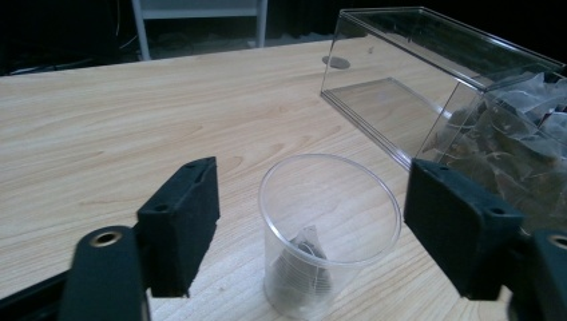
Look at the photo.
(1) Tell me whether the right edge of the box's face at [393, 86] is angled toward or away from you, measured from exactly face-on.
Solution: Toward
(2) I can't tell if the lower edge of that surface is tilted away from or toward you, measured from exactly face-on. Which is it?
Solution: Away
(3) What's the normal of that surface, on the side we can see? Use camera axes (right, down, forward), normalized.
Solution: (-0.85, 0.28, -0.46)
